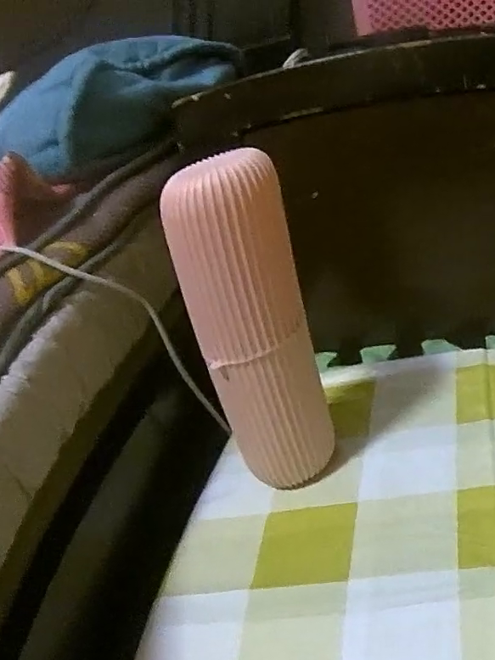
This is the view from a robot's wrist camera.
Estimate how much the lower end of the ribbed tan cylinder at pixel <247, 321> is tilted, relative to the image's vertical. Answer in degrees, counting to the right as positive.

15

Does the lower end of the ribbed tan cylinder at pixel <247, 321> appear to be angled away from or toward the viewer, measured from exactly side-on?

away

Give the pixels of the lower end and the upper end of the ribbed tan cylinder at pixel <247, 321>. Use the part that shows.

<299, 484> and <211, 157>

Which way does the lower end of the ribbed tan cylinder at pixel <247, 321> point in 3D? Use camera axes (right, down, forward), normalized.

(0.29, 0.86, 0.42)

